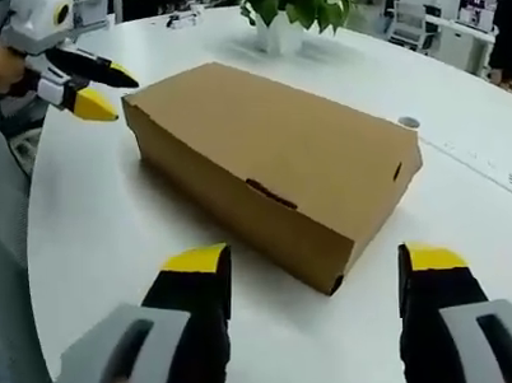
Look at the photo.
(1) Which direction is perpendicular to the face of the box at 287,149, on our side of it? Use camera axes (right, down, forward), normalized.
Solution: (-0.04, -0.70, -0.72)
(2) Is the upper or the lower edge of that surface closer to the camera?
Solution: Lower
